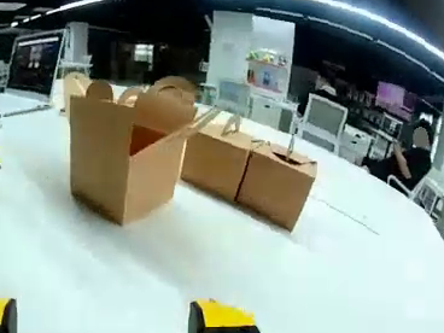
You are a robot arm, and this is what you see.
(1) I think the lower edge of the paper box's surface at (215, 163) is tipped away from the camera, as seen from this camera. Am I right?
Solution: Yep
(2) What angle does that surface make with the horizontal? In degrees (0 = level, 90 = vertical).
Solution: 90°
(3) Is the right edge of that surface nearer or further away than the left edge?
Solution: Nearer
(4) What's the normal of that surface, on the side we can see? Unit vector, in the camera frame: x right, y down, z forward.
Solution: [-0.40, 0.23, -0.89]
